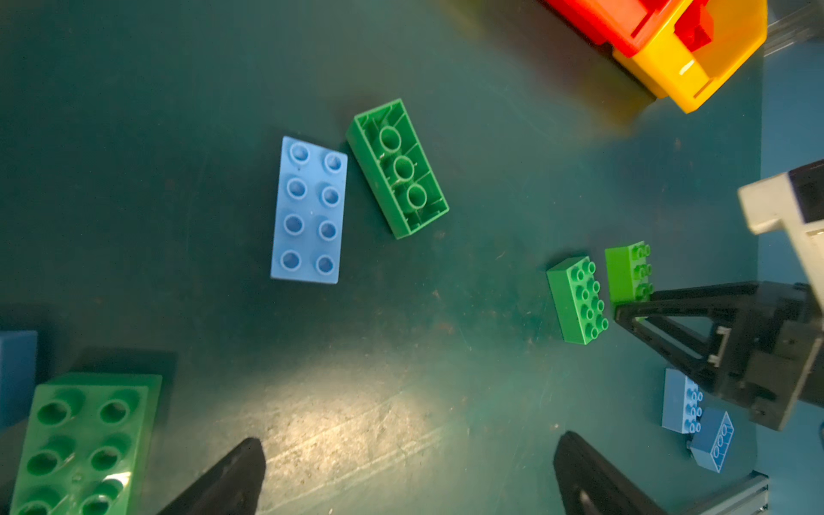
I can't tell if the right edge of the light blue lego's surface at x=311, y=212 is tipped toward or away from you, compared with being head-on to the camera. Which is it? Away from me.
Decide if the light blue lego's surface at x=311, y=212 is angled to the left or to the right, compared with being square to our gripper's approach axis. To the right.
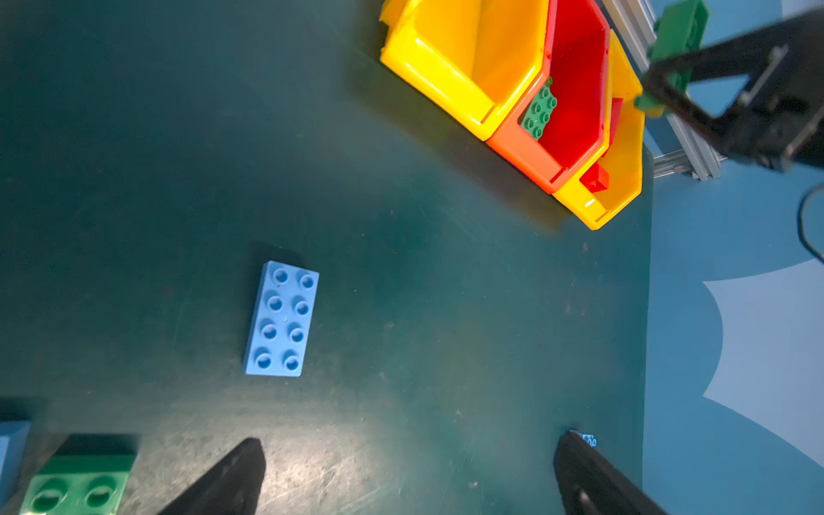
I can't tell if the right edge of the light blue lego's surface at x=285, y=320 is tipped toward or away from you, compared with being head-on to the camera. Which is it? Away from me.
